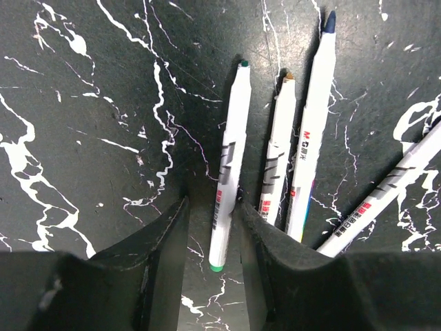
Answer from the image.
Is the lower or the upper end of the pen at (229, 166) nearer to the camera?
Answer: the upper end
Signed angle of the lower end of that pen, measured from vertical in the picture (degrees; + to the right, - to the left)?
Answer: -8
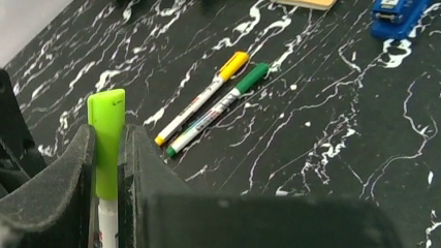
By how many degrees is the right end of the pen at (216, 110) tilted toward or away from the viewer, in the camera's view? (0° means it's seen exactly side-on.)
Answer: away from the viewer by 13 degrees
